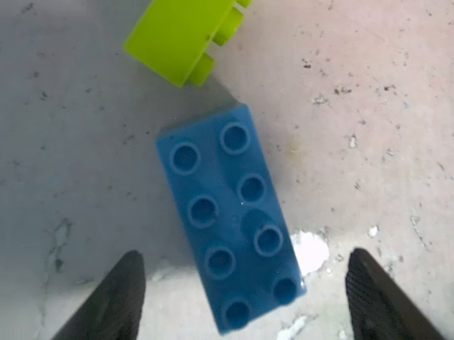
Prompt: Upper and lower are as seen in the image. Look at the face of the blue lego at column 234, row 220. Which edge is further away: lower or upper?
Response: lower

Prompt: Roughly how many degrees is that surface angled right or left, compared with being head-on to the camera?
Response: right by 10°

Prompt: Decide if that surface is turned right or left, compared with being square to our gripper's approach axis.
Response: right

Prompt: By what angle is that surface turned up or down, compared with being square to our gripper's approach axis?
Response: up by 29°

